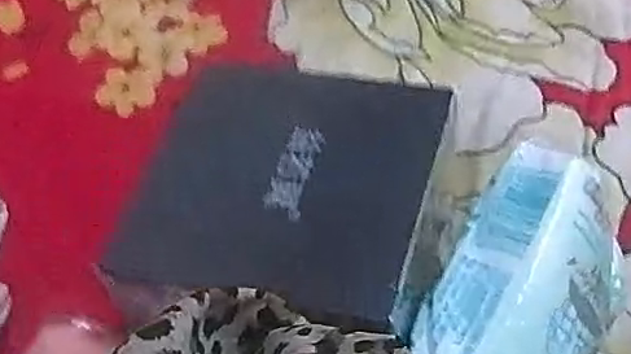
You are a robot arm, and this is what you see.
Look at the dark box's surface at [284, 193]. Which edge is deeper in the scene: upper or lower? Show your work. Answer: Normal (right, down, forward): (-0.13, -0.65, -0.75)
Result: upper
